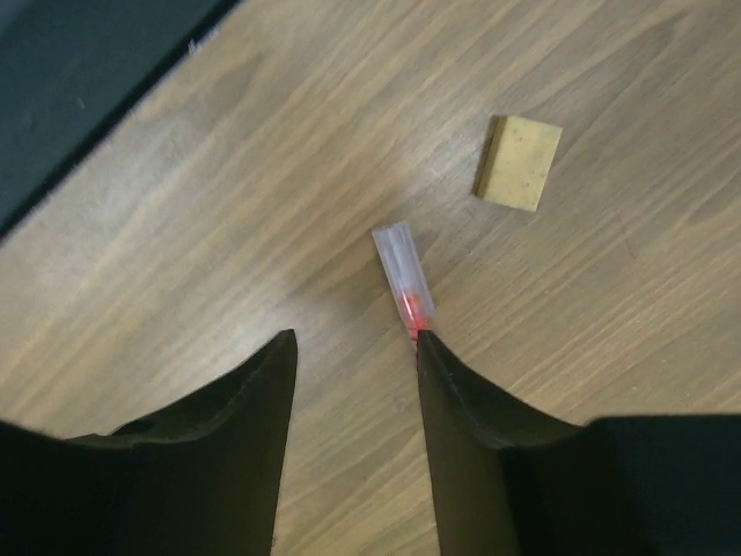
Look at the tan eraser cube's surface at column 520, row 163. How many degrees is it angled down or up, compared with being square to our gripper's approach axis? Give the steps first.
Normal (right, down, forward): (0.03, 0.31, -0.95)
Fingers: (0.00, -0.76, 0.65)
Result: 31 degrees up
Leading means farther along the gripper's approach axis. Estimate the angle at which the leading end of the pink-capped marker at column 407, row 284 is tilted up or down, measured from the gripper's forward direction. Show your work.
Ends: upper column 389, row 225; lower column 426, row 343
Axis, lower to upper (right, down, forward): (-0.30, -0.91, -0.28)
Fingers: (0.00, -0.76, 0.65)
Result: 58 degrees up
